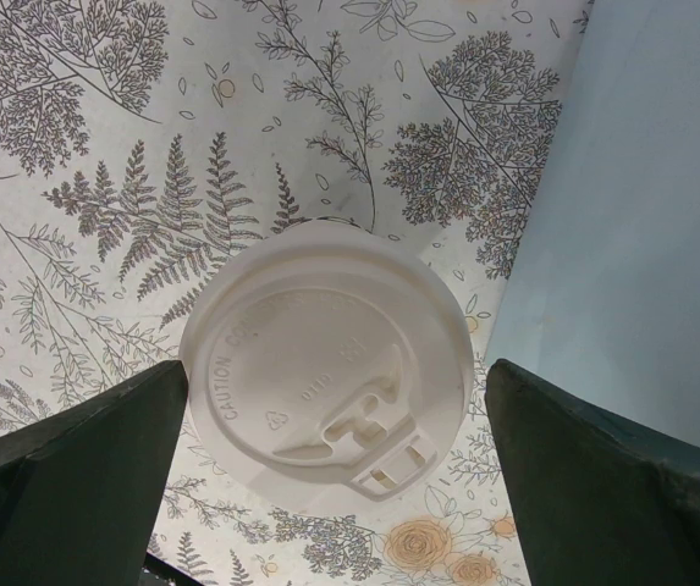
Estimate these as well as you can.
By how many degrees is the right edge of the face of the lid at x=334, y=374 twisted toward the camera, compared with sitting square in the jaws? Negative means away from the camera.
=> 2
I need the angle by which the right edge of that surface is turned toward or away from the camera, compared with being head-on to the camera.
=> 3° toward the camera
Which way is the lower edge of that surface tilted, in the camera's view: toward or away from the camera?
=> away from the camera
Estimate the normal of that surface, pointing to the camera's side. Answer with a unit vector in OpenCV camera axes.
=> x=-0.02, y=0.24, z=-0.97
